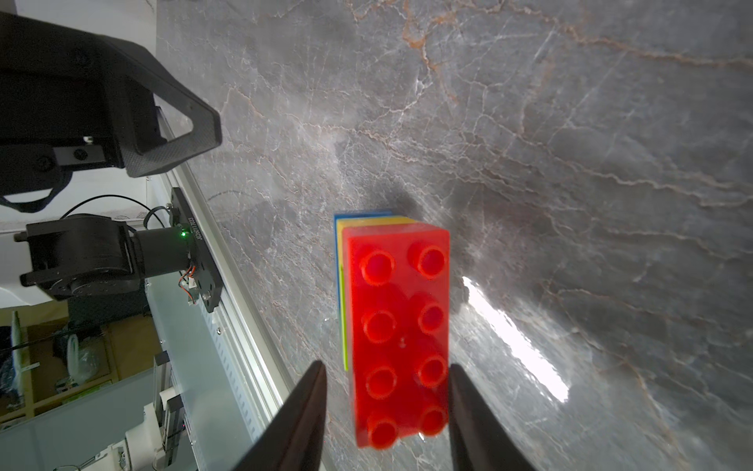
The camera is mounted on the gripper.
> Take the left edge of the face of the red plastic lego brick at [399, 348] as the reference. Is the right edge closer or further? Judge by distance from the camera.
further
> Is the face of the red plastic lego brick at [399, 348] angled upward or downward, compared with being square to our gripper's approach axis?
upward
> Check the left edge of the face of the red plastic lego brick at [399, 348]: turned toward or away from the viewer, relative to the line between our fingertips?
toward the viewer
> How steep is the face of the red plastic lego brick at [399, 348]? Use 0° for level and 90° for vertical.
49 deg
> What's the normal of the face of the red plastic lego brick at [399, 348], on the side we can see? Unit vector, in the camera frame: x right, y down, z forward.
[0.12, 0.04, -0.99]
